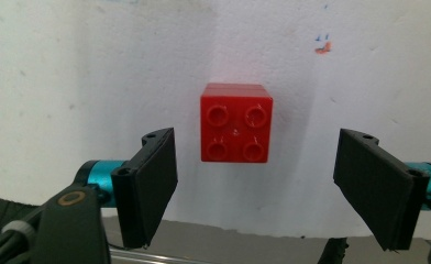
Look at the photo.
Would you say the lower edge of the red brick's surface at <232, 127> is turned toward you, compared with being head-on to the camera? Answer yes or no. No.
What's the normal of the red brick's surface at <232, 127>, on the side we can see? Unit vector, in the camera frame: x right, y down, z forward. [-0.03, 0.26, -0.97]
